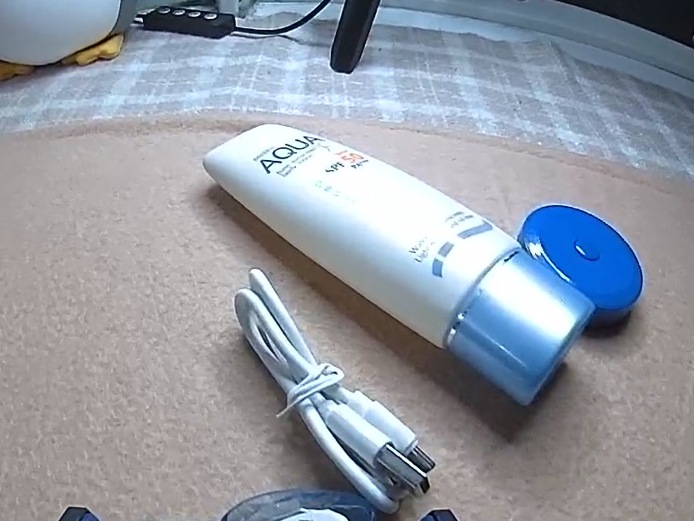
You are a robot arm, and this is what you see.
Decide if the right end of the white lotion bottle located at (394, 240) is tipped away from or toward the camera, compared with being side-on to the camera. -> toward
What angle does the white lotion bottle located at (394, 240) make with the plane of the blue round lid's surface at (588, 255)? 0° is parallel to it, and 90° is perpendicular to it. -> 4°
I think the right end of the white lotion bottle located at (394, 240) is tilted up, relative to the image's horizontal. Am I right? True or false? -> false
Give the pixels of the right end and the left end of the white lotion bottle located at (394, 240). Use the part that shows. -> (561, 362) and (217, 134)
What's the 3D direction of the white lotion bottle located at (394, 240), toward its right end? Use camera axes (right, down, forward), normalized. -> x=0.72, y=0.51, z=-0.48
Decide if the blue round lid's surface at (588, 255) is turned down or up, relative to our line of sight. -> up
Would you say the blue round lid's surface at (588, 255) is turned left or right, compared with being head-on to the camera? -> right
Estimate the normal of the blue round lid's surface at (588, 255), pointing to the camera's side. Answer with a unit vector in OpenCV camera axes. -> x=0.08, y=-0.69, z=-0.72
